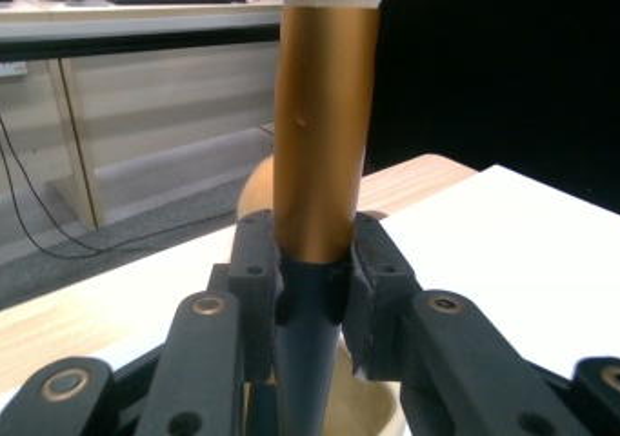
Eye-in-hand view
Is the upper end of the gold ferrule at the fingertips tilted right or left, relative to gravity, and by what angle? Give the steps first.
Ends: upper <330, 7>; lower <313, 261>
Axis, lower to upper (right, down, forward): [0.06, -0.94, -0.34]
Up: [0.08, -0.84, -0.54]
Result: Left by 2 degrees
